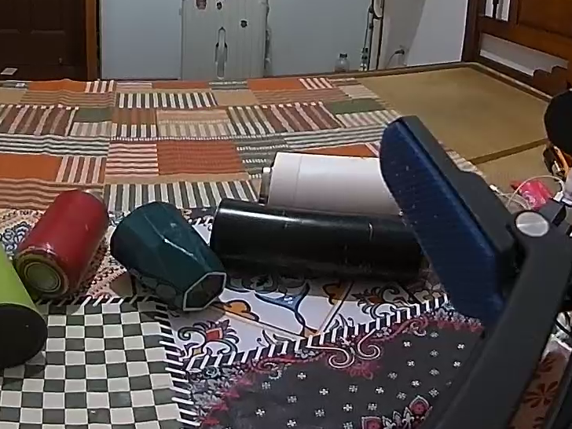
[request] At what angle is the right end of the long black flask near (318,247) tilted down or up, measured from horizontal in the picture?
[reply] 3° down
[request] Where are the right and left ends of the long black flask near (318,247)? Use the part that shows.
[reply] (426,248) and (209,237)
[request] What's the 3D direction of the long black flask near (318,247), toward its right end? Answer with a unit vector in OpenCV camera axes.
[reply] x=0.99, y=0.09, z=-0.09
